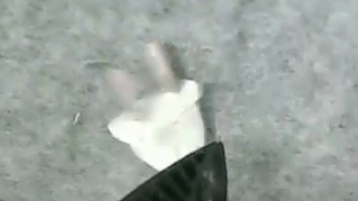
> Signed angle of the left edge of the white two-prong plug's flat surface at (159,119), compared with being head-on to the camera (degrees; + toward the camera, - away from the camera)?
-16
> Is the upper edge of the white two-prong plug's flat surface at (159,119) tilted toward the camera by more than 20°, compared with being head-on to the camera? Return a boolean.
True
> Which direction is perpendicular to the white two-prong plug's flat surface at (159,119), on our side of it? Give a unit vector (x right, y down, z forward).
x=-0.21, y=0.46, z=-0.86
